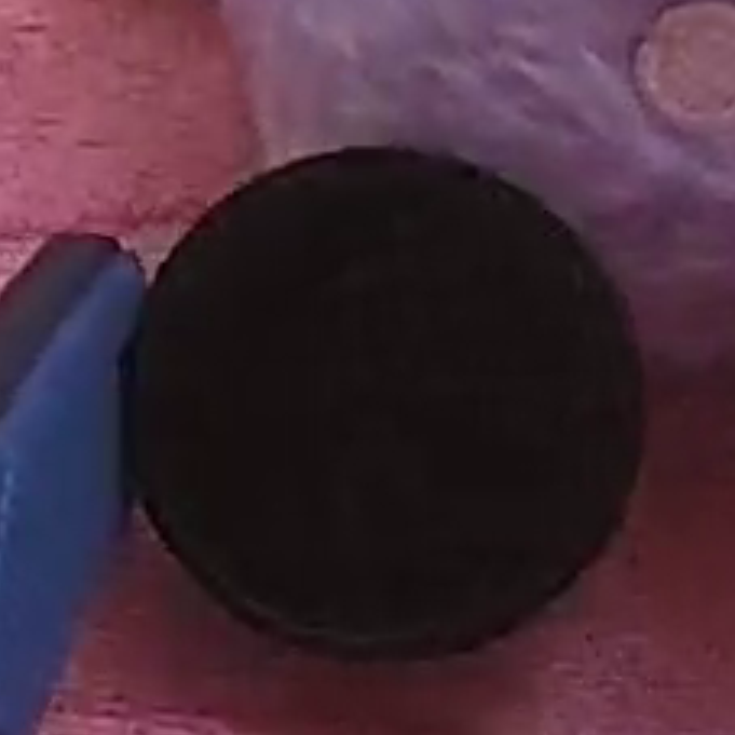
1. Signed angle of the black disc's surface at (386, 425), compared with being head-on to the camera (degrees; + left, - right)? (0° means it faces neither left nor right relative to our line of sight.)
-1
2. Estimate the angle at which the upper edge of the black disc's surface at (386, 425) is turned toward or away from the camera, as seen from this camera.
13° toward the camera
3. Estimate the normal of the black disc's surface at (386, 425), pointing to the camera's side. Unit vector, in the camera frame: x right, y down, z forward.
[0.01, 0.20, -0.98]
